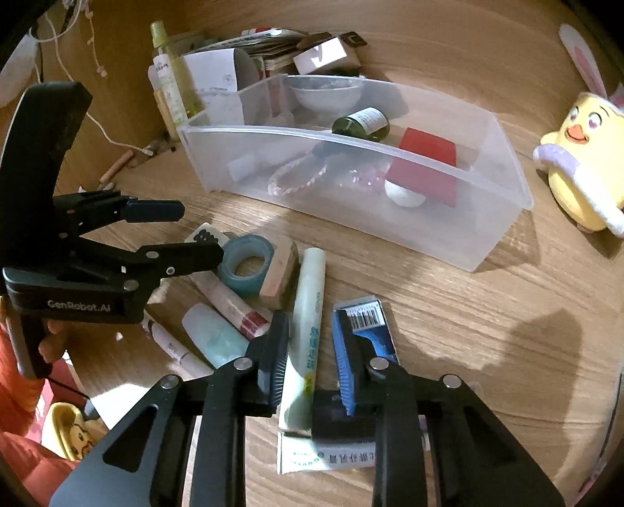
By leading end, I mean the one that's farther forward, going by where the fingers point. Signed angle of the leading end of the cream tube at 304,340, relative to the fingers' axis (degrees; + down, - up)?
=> -36
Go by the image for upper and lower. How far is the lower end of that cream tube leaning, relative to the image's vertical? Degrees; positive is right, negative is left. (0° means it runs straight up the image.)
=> -7
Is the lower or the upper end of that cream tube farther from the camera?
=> Upper
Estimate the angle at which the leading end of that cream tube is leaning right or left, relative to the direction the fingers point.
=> 7° right
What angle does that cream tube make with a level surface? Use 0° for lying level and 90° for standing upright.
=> 4°
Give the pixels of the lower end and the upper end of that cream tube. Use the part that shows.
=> 293,431 and 315,248
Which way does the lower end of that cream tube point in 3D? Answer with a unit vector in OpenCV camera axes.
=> x=-0.09, y=0.76, z=-0.64
